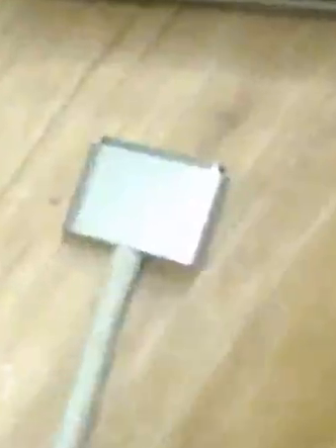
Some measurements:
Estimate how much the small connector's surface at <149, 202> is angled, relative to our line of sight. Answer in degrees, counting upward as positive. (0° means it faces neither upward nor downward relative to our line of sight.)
16
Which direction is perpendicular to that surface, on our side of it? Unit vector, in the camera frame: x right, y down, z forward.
(-0.09, -0.25, -0.97)
